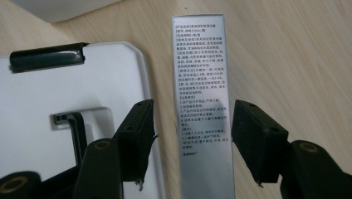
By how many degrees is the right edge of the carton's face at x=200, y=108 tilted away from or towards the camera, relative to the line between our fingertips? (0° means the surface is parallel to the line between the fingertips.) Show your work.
Normal (right, down, forward): x=0.05, y=-0.02, z=-1.00
Line between the fingertips: x=1.00, y=0.01, z=0.01
Result: away by 3°

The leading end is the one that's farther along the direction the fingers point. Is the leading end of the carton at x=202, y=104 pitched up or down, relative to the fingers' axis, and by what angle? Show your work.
Ends: upper x=199, y=13; lower x=204, y=198
Axis, lower to upper (right, down, forward): x=-0.03, y=-1.00, z=0.02
Fingers: x=-0.01, y=-0.31, z=0.95
Result: up by 71°

